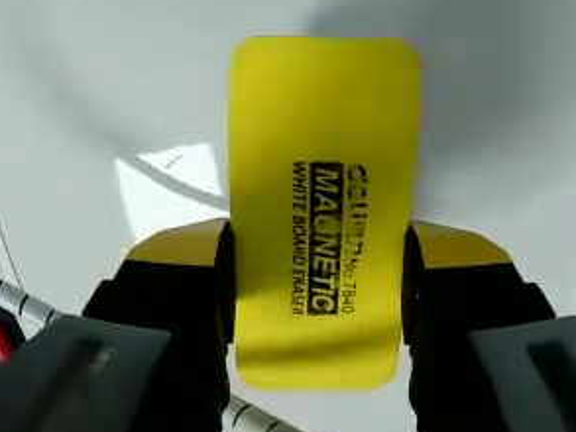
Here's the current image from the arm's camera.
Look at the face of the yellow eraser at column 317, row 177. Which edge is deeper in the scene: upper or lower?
Lower

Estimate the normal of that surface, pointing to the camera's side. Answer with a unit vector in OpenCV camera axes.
x=0.02, y=0.27, z=-0.96

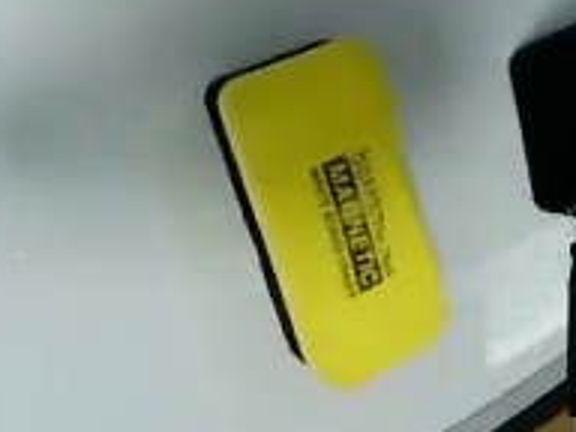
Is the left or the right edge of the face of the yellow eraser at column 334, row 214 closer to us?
Left

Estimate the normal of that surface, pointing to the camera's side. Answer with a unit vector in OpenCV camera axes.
x=0.33, y=0.23, z=-0.92

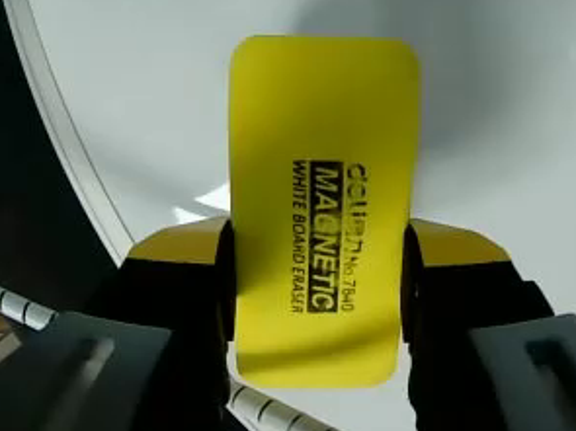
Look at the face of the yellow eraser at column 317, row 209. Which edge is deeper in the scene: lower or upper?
Lower

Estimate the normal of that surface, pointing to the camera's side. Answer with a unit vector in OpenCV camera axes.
x=-0.08, y=0.33, z=-0.94

